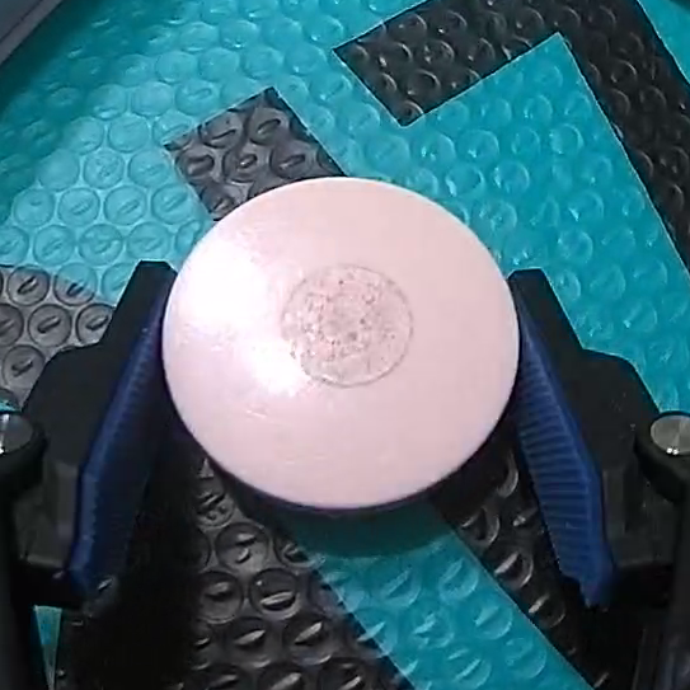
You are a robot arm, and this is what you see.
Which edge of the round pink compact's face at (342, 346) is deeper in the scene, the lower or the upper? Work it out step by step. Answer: Normal (right, down, forward): (0.03, -0.32, -0.95)
Result: Upper.
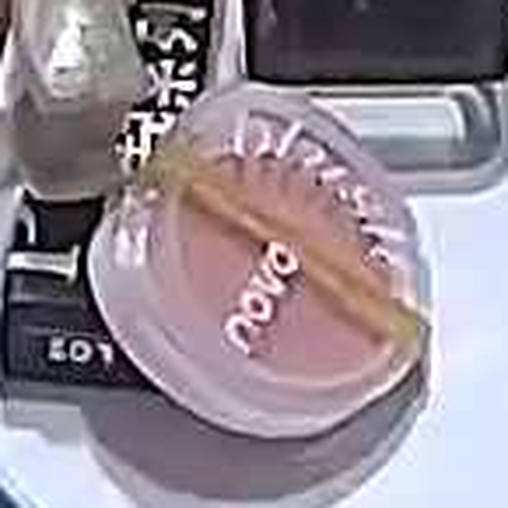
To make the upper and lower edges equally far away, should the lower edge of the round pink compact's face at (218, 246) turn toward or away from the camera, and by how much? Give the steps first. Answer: Normal (right, down, forward): (0.45, -0.40, -0.80)
Result: Turn it away from the camera by 26 deg.
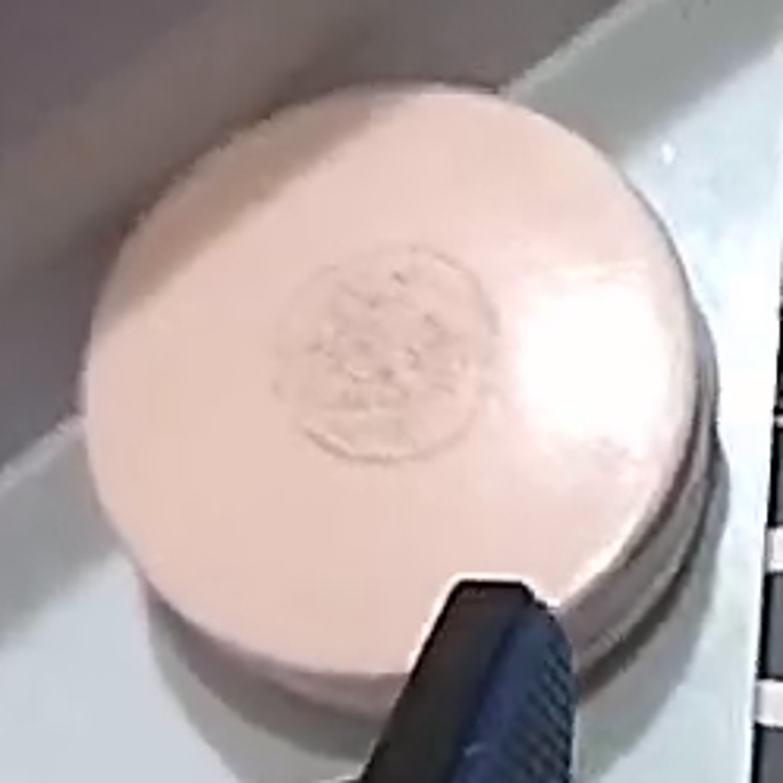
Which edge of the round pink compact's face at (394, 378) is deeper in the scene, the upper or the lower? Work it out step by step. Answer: Normal (right, down, forward): (-0.20, -0.34, -0.92)
Result: Upper.
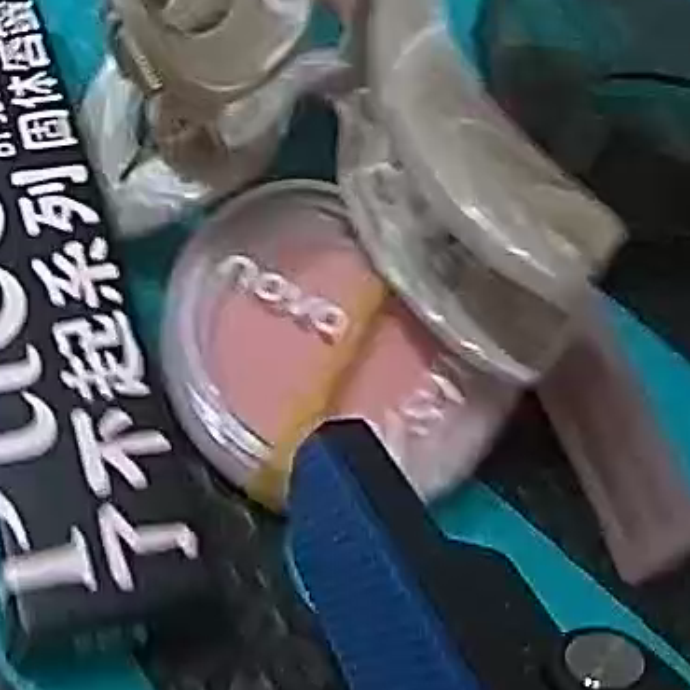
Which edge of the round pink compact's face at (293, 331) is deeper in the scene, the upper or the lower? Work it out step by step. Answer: Normal (right, down, forward): (0.18, -0.48, -0.86)
Result: Upper.
